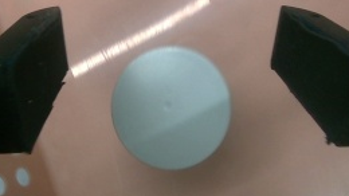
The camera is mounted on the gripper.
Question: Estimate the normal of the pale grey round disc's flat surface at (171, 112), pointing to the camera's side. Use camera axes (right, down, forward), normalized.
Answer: (-0.15, -0.01, -0.99)

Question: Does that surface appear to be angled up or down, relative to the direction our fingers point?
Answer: up

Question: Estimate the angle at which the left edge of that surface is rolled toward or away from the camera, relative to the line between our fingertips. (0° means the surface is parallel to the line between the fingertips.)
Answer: 13 degrees away from the camera

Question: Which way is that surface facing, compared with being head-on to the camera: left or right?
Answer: left

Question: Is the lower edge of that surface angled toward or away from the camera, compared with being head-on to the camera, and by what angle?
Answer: 2 degrees away from the camera

